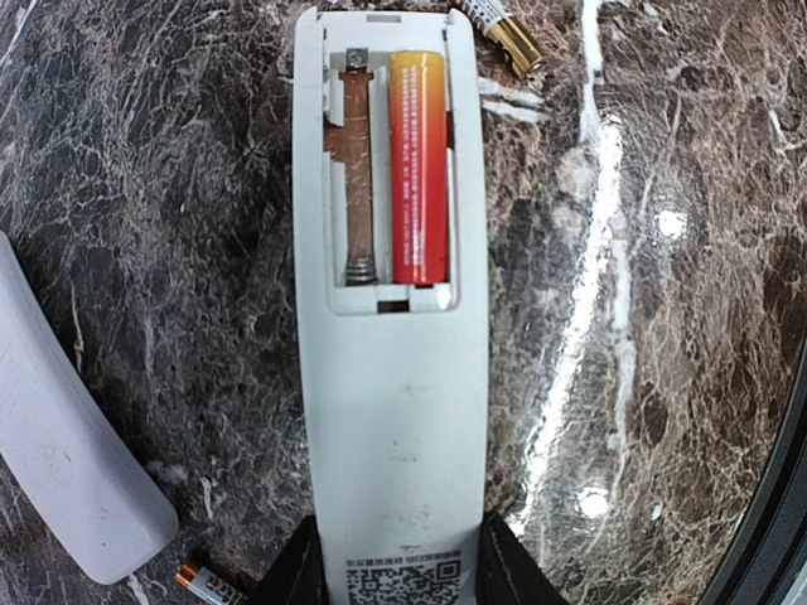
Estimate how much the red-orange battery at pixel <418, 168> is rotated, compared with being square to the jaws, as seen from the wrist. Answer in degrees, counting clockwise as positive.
0
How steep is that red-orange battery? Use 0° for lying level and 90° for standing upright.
7°
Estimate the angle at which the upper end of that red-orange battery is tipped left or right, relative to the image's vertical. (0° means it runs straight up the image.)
1° left
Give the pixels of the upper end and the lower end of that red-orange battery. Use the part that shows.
<415, 52> and <419, 285>
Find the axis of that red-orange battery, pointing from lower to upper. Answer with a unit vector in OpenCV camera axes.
[-0.01, -0.98, -0.18]
